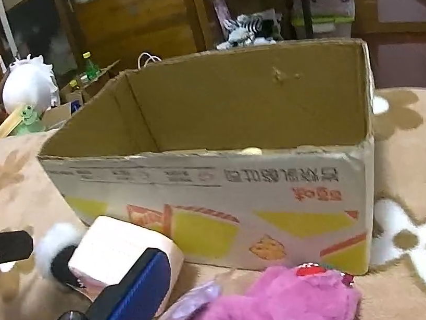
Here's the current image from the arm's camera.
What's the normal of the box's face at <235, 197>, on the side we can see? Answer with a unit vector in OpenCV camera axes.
x=-0.34, y=0.66, z=-0.67

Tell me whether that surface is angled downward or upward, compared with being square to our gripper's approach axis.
Downward

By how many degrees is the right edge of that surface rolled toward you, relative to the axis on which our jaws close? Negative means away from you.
8

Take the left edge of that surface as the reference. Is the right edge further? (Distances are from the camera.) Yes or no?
No

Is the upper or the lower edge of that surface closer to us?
The upper edge

